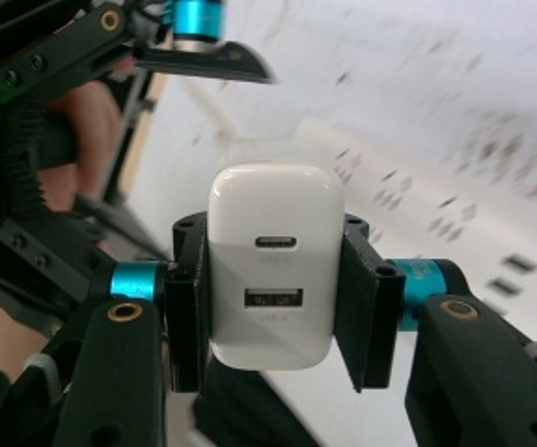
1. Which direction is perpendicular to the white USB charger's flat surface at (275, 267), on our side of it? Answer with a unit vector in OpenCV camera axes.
[0.06, 0.26, -0.96]
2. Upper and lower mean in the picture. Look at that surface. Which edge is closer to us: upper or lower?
upper
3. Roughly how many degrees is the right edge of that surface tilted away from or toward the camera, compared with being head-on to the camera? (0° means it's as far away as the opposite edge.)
away by 5°
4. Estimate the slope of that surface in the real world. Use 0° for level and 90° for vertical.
52°
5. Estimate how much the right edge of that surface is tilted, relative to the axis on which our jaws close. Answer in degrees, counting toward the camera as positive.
3
